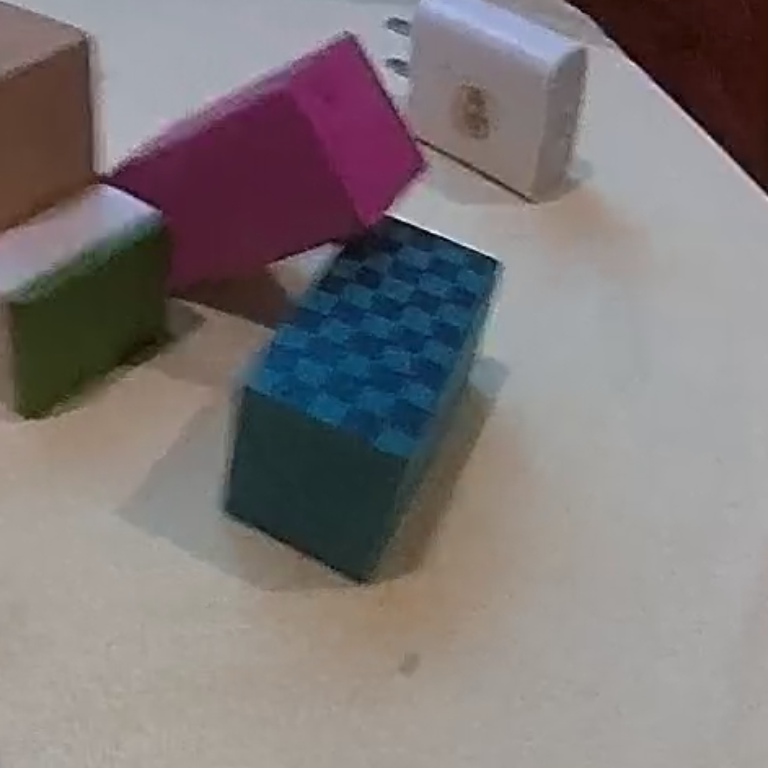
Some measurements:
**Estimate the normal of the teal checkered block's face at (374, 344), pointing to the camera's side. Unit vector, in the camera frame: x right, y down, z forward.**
[0.23, -0.74, -0.64]

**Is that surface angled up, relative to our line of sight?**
yep

